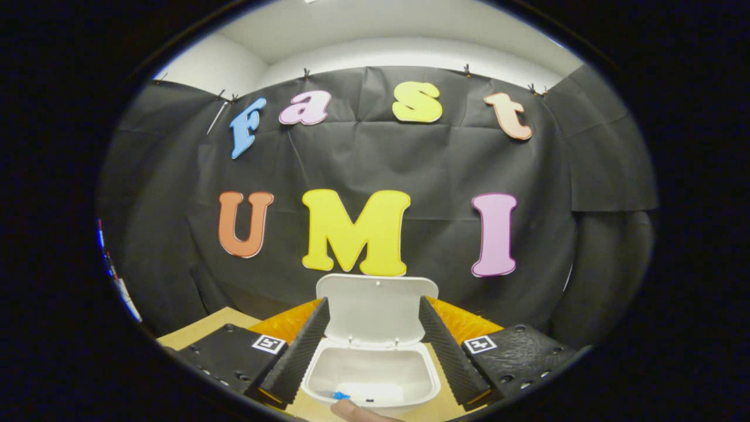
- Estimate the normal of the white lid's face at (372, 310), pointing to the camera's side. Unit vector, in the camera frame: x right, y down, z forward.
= (-0.04, 0.07, -1.00)
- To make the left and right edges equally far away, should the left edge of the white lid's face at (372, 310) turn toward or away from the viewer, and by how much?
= turn it toward the viewer by 4 degrees
